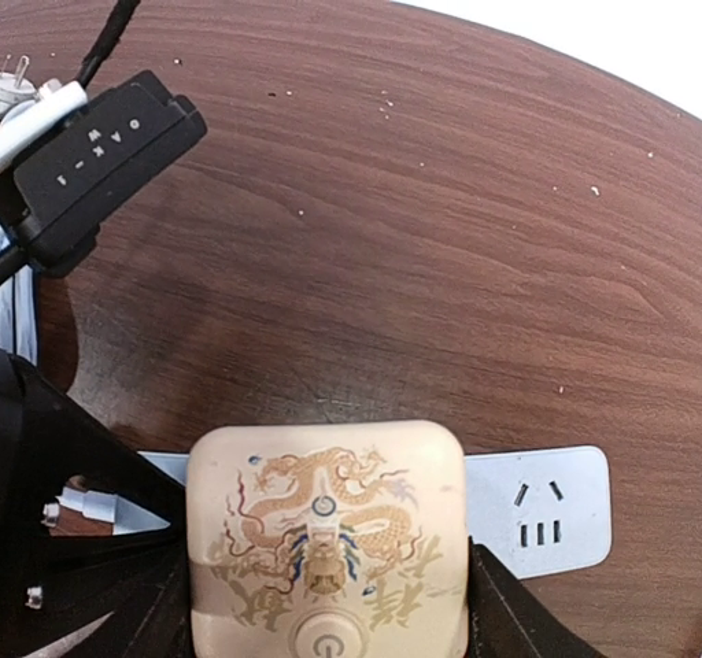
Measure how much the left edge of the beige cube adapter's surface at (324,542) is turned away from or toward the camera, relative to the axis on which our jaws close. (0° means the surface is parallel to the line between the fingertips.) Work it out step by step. Normal (right, down, forward): x=0.06, y=-0.30, z=-0.95
Line between the fingertips: x=1.00, y=-0.02, z=0.05
Result: 1 degree toward the camera
